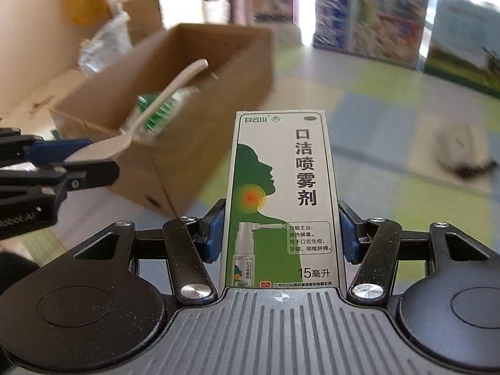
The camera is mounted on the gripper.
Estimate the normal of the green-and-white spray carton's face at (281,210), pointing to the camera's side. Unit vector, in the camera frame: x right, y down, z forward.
[-0.13, -0.50, -0.86]
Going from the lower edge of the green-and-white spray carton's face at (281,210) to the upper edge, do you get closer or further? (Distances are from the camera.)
Further
